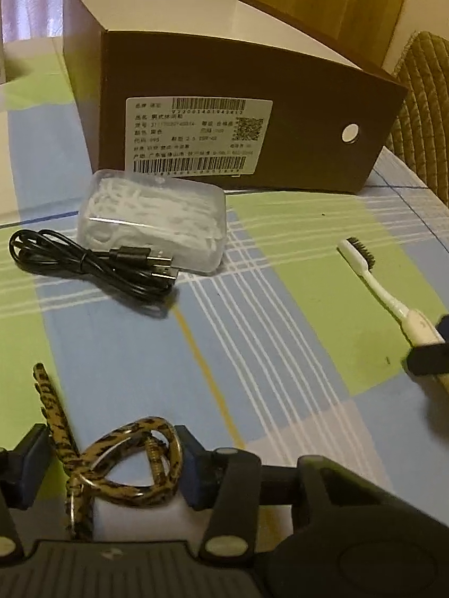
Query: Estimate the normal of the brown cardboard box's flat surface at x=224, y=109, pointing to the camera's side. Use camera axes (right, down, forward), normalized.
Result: x=0.33, y=0.79, z=-0.52
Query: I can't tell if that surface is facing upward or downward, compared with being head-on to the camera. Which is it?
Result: Down
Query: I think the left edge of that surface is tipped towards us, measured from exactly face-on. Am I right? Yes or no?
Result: Yes
